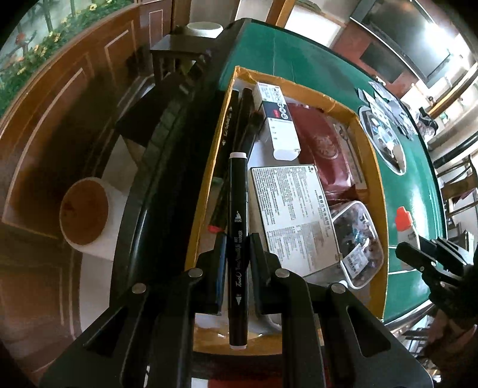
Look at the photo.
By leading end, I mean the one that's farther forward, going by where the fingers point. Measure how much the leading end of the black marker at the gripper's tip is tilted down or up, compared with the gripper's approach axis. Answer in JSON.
{"direction": "up", "degrees": 62}

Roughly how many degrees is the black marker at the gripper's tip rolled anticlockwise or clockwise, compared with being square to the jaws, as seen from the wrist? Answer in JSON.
{"direction": "none", "degrees": 0}

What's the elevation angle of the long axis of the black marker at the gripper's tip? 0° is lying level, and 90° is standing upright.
6°.

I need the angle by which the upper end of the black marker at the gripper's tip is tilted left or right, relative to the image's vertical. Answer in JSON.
{"direction": "none", "degrees": 0}

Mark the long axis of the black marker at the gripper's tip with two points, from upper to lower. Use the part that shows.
[238, 152] and [237, 349]

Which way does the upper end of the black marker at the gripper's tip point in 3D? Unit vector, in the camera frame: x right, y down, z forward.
x=0.00, y=-0.97, z=0.24

